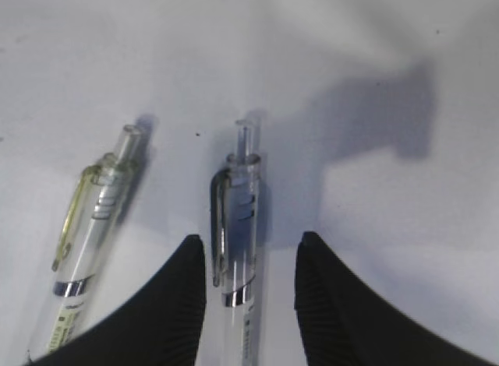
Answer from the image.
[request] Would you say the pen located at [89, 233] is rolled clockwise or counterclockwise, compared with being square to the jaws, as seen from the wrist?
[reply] clockwise
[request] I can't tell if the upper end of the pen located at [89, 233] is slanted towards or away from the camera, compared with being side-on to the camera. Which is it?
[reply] towards the camera
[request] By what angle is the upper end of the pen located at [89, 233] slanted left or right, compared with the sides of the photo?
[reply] right by 19 degrees
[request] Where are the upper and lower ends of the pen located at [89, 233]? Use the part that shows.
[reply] [128, 123] and [44, 363]
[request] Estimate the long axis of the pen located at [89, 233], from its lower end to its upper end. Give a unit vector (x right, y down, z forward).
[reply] [0.40, -0.87, -0.30]
